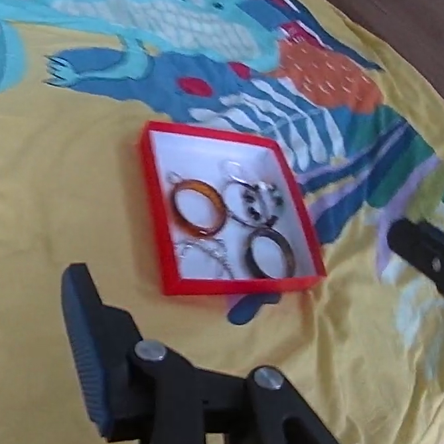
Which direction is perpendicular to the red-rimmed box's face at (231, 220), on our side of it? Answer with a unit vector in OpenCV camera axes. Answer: (0.47, -0.53, -0.70)
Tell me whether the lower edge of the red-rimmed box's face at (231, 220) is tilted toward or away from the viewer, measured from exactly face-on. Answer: Toward
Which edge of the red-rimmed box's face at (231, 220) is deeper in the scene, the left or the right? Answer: Right
